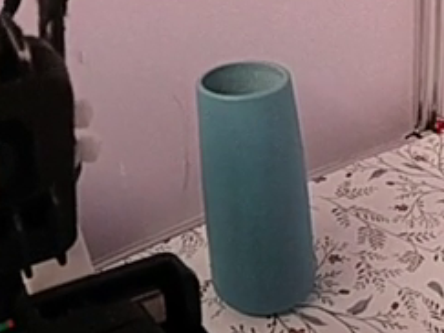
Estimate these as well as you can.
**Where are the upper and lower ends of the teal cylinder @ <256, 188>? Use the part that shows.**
<241, 62> and <268, 315>

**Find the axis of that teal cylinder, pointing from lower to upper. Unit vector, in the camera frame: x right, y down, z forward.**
x=-0.12, y=-0.88, z=-0.47

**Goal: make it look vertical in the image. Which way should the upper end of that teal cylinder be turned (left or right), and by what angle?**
Turn it 6° right

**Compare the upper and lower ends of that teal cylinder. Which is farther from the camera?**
Lower

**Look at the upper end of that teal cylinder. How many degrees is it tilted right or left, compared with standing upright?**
1° right

